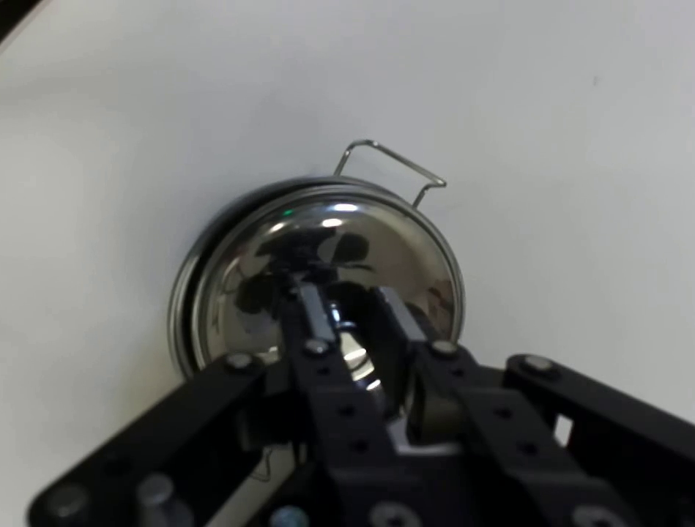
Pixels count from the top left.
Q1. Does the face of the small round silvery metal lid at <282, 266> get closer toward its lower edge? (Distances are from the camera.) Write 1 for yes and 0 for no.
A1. 0

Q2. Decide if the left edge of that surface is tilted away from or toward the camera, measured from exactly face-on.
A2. Toward.

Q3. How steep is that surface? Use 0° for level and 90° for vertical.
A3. 4 degrees.

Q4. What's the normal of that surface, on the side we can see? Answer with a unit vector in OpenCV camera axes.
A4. (0.25, 0.23, -0.94)

